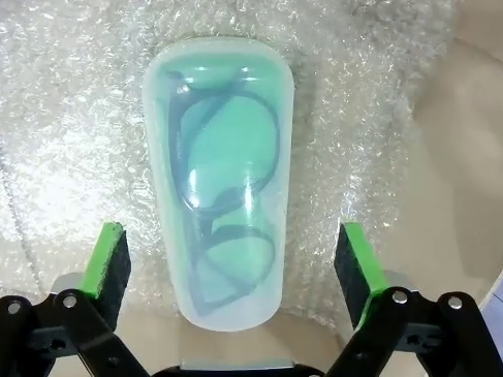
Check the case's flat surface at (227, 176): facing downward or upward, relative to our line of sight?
down
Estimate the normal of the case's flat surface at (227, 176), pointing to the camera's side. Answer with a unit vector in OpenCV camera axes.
[0.10, 0.50, -0.86]
